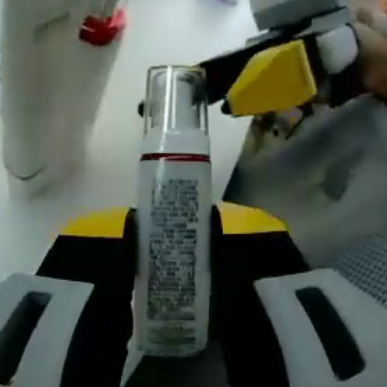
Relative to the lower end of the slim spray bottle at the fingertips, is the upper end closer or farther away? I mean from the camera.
Farther away
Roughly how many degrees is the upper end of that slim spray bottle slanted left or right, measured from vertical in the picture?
1 deg right
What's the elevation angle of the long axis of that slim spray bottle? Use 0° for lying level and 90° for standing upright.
21 deg
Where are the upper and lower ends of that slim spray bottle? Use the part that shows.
x=175, y=66 and x=171, y=357
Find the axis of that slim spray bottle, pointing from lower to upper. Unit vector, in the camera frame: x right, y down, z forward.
[-0.01, -0.98, 0.18]
